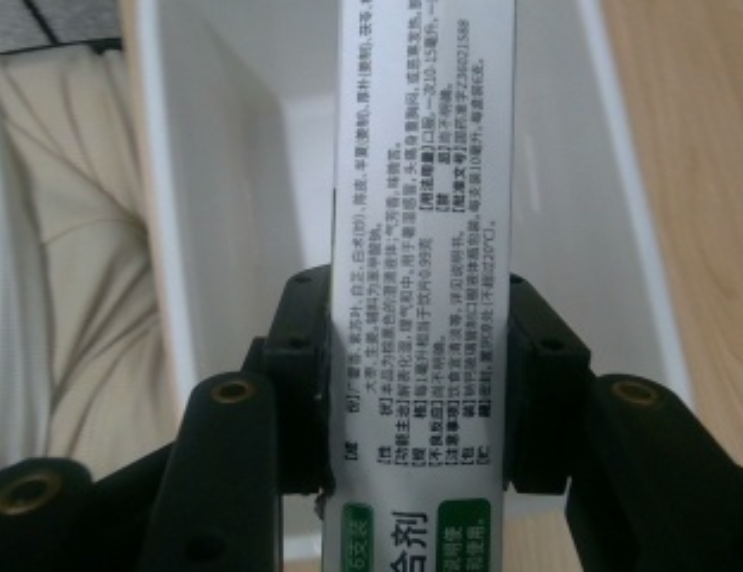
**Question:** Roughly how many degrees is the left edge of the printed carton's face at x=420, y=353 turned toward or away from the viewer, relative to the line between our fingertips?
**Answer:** away from the viewer by 2°

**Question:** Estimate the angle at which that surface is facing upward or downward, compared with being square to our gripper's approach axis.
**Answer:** upward by 19°

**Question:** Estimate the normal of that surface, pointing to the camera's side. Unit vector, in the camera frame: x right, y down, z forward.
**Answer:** (0.01, -0.03, -1.00)

